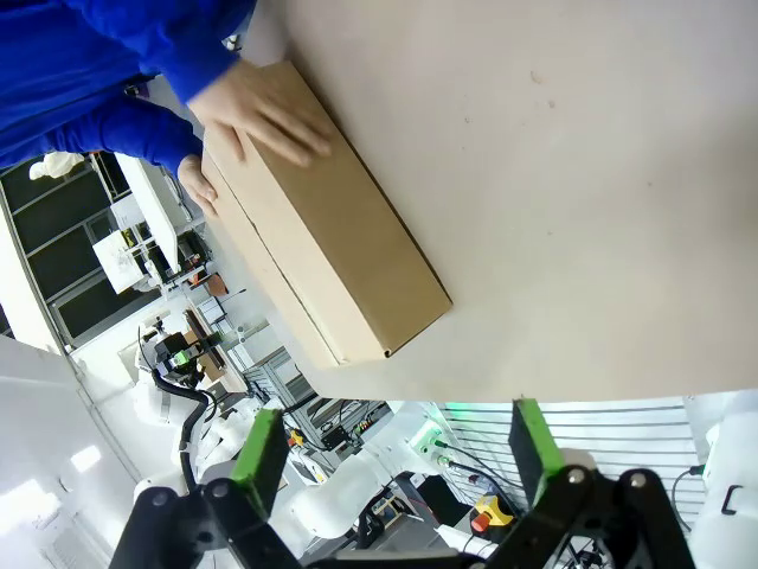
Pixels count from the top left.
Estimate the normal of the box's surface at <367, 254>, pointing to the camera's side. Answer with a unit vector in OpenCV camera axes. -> (0.45, -0.21, -0.87)
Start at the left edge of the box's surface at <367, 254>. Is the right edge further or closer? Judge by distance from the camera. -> further
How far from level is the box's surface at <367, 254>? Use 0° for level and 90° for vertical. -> 89 degrees
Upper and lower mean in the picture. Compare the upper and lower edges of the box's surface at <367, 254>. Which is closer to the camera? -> lower
